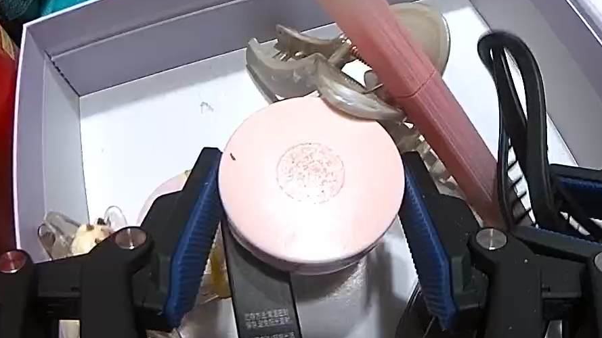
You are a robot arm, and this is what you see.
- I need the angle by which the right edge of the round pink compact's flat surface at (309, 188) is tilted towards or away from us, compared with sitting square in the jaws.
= 1 degree away
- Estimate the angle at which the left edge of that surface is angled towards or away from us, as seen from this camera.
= 2 degrees towards
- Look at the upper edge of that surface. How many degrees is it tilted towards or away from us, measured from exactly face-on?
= 20 degrees away
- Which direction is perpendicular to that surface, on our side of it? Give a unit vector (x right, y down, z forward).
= (0.02, -0.38, -0.92)
